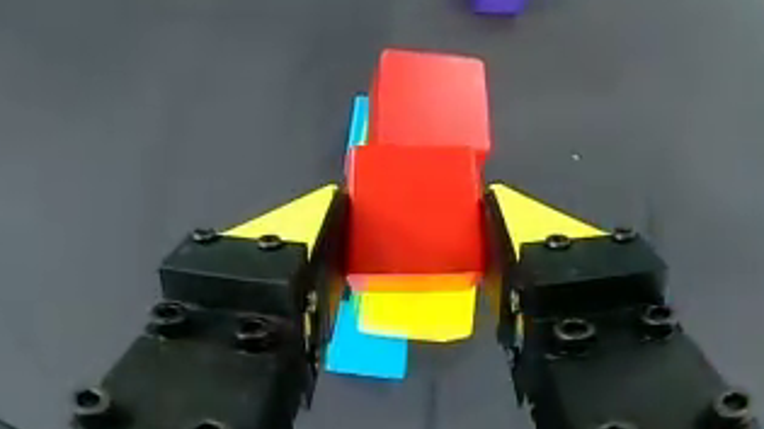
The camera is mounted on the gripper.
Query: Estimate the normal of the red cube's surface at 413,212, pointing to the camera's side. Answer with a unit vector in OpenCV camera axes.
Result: x=0.00, y=-0.27, z=-0.96
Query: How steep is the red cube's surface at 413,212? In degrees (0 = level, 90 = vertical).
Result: 5°
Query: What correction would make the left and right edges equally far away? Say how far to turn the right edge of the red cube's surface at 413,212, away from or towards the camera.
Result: turn it towards the camera by 3°
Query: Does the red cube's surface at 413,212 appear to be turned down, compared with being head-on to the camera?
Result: nope
